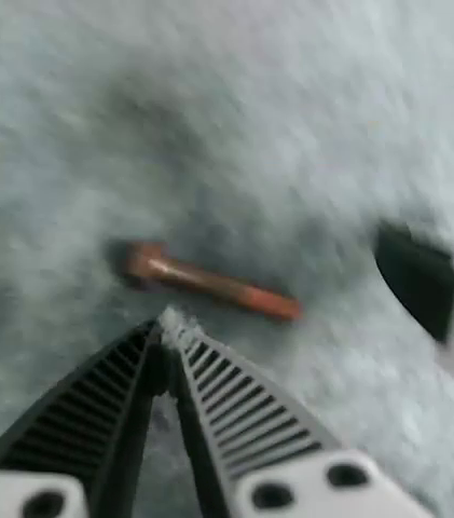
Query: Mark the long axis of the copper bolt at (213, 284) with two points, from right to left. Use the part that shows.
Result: (300, 313) and (128, 256)
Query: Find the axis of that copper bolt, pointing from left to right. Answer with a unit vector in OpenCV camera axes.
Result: x=0.91, y=0.32, z=0.28
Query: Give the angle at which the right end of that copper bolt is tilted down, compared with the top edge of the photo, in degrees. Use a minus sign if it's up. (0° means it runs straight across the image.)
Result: 18
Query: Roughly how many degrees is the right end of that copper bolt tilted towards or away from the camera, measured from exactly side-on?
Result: Away by 16°
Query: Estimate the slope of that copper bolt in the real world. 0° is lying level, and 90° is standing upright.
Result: 1°
